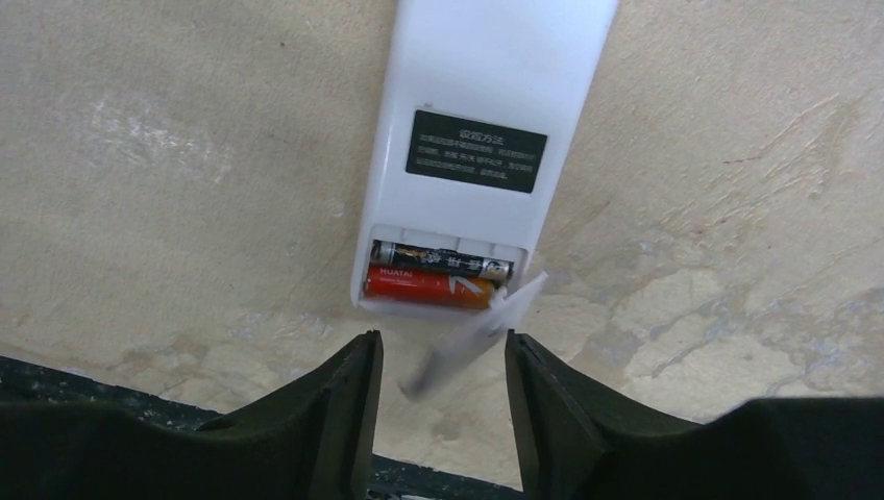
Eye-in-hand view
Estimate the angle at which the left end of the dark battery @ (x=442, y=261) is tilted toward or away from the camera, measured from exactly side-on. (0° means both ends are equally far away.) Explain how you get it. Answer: Ends: left (x=371, y=251); right (x=511, y=272)
Axis, right to left (right, down, forward): [-0.98, -0.15, -0.16]
Result: 10° toward the camera
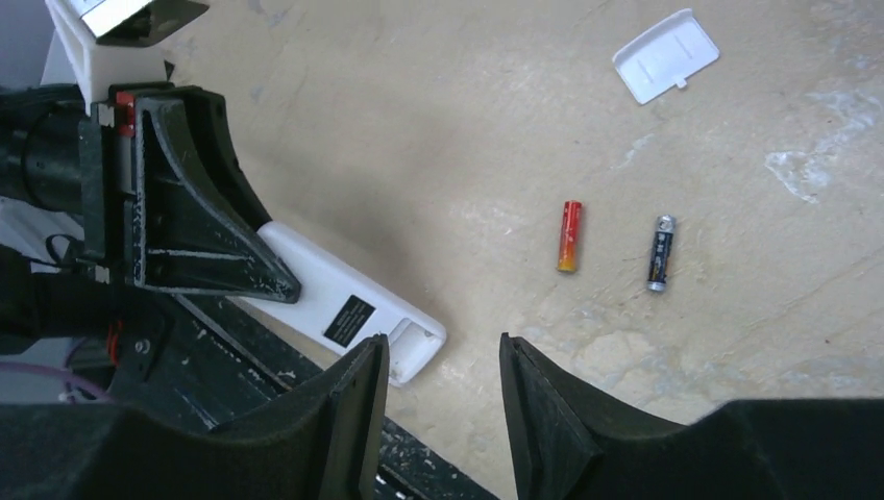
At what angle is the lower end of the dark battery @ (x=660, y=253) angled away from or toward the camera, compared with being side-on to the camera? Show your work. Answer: Ends: lower (x=654, y=291); upper (x=667, y=215)
Axis, upper to lower (right, down, forward): [-0.18, 0.98, -0.04]
Result: 6° toward the camera
